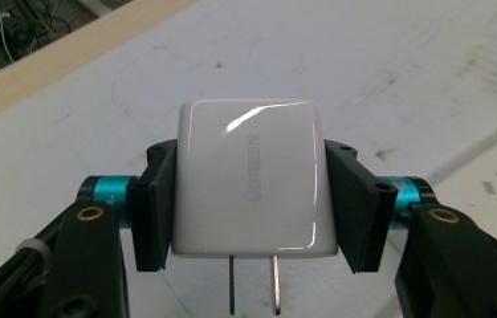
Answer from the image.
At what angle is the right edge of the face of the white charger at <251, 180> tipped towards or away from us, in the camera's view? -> away by 3 degrees
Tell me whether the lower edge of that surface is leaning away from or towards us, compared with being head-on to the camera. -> towards
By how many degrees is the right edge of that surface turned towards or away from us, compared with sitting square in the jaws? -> towards by 3 degrees
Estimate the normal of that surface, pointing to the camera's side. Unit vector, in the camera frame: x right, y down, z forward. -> x=0.03, y=-0.33, z=-0.94
